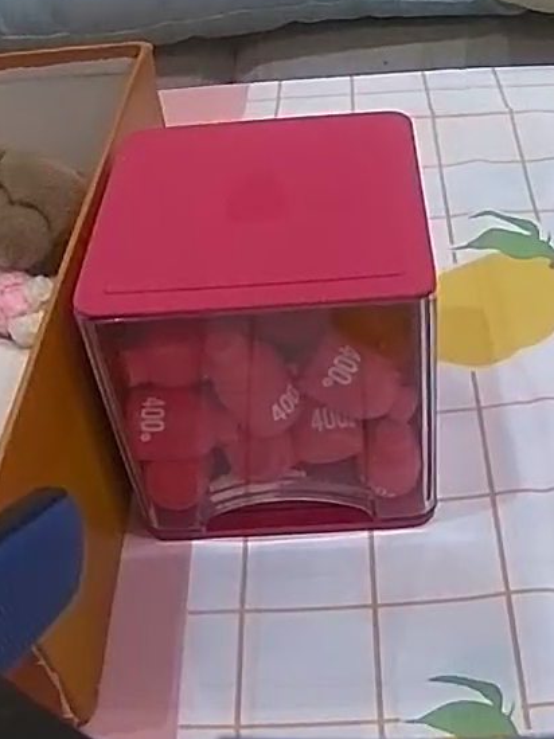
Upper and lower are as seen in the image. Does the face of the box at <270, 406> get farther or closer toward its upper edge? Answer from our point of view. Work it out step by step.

Normal (right, down, forward): x=0.00, y=0.66, z=-0.75
Result: closer

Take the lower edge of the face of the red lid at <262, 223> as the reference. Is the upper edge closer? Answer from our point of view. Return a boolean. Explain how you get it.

Normal (right, down, forward): x=-0.10, y=-0.71, z=-0.69
Result: false

